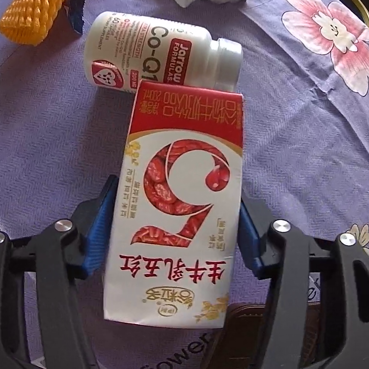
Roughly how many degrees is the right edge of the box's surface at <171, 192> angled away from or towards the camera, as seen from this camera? away by 1°
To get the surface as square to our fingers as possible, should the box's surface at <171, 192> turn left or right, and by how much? 0°
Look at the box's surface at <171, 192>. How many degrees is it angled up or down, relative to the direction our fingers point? up by 37°
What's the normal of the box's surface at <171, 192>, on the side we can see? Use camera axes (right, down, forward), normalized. [0.07, -0.12, -0.99]
